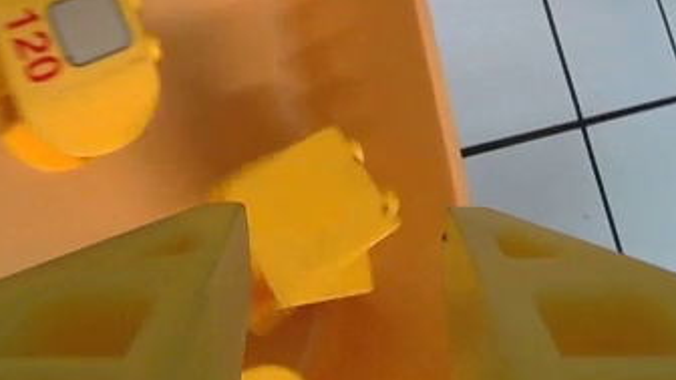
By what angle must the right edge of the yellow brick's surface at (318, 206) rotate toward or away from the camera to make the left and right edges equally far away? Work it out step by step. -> Normal (right, down, forward): [0.28, -0.31, -0.91]
Result: turn it toward the camera by 16 degrees
